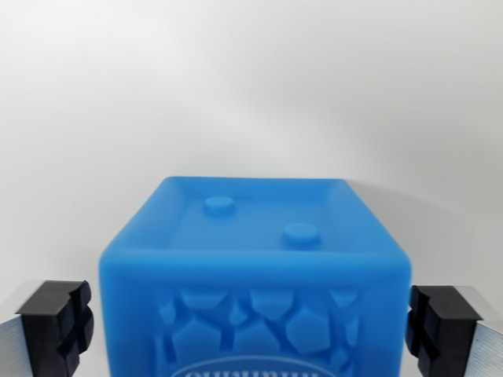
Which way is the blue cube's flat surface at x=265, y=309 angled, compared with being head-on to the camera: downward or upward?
Downward.
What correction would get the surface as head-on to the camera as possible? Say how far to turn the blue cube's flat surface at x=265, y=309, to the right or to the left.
0 deg.
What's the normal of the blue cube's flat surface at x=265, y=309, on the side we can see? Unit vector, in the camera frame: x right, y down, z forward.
[-0.03, 0.26, -0.97]
